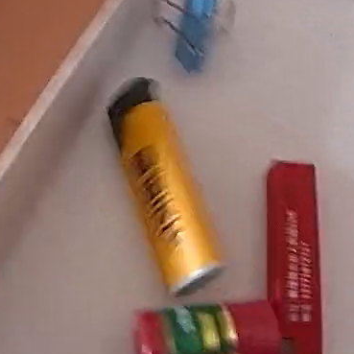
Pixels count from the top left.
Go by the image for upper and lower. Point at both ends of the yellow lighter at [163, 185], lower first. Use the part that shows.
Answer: [199, 290] and [127, 80]
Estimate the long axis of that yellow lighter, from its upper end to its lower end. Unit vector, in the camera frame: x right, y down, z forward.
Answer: x=0.30, y=0.85, z=-0.43
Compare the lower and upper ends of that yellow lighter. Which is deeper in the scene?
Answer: Upper
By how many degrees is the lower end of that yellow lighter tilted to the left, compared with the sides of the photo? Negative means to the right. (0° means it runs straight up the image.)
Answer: -19
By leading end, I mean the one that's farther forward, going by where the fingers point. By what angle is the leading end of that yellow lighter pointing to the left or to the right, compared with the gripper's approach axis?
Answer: Left by 19°
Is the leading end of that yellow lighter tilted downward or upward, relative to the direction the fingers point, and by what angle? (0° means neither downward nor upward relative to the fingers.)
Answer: Up by 31°
